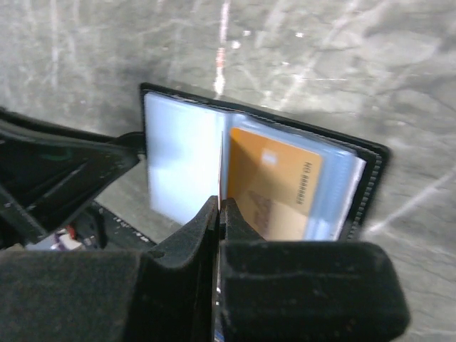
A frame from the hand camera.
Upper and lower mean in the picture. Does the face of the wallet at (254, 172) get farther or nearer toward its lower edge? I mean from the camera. Farther.
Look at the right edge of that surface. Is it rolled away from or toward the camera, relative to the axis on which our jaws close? Toward the camera.
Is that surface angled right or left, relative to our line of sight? Left.
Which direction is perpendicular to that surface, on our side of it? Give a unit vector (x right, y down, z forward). (-0.55, 0.35, -0.76)
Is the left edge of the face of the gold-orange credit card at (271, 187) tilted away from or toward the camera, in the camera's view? Away from the camera.
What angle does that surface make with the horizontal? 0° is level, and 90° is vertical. 3 degrees.
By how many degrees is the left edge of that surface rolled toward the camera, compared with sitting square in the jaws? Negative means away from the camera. -31
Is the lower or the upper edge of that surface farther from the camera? The lower edge.
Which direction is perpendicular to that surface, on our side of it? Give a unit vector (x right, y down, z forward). (-0.53, 0.37, -0.77)
